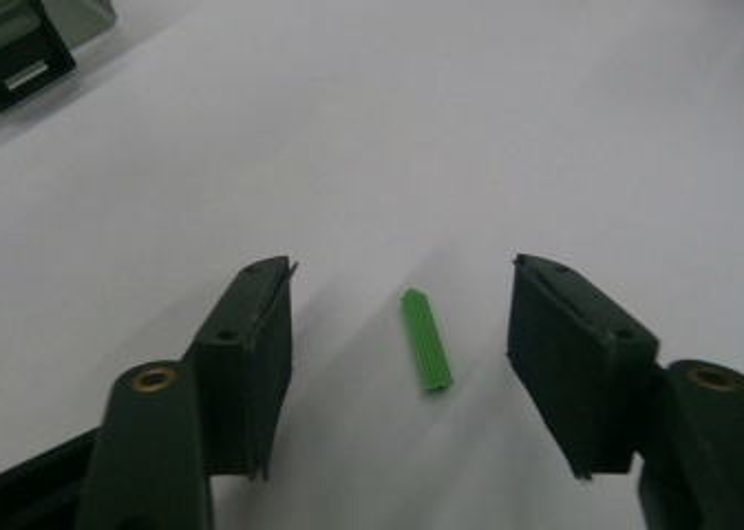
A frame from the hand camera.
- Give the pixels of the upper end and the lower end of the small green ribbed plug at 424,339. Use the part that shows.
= 409,289 and 440,390
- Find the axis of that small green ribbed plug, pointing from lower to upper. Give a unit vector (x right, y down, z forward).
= x=-0.22, y=-0.85, z=0.48
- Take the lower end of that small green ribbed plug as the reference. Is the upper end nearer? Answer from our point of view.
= No
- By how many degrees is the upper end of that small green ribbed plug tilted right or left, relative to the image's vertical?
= 17° left
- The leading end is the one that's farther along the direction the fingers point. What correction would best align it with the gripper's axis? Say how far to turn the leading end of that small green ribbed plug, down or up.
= Turn it 42° down
